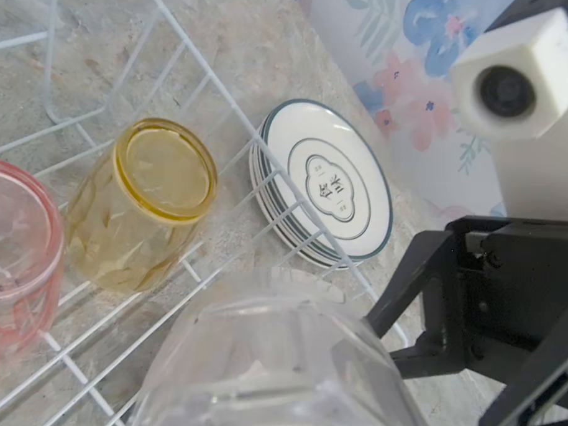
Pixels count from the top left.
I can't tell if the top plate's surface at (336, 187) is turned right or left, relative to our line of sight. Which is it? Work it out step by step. Normal (right, down, forward): [0.57, -0.44, -0.69]
Result: right
